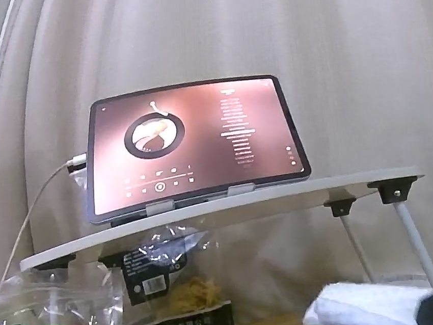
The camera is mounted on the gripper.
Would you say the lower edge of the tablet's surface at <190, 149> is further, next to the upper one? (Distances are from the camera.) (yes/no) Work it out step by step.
Normal (right, down, forward): (0.05, -0.62, -0.78)
Result: no
